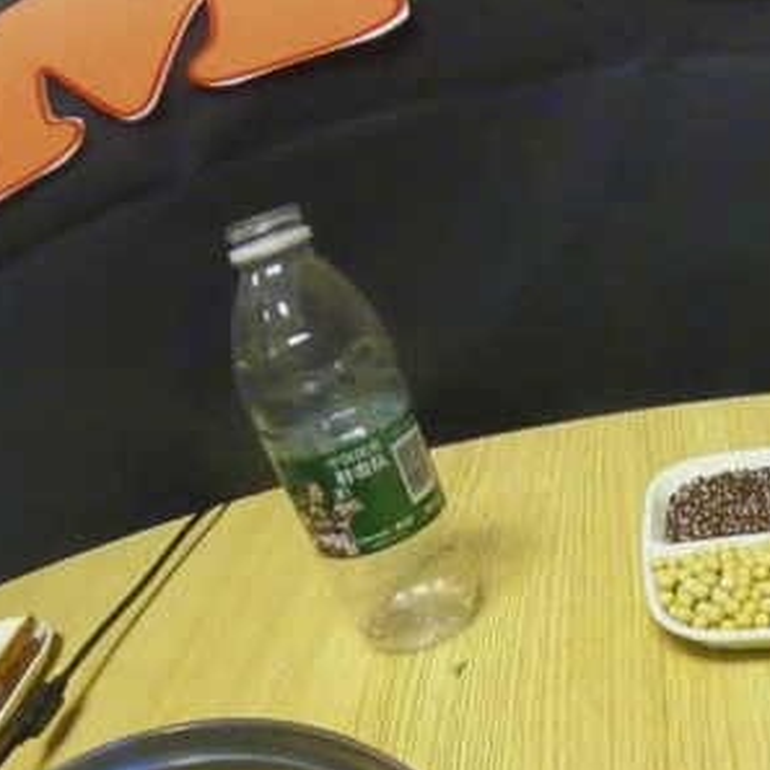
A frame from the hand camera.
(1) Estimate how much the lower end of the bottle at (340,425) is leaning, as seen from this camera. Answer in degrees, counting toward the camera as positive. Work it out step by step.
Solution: Ends: lower (435,641); upper (262,212)
Axis, upper to lower (right, down, forward): [0.33, 0.93, 0.14]
Result: -11
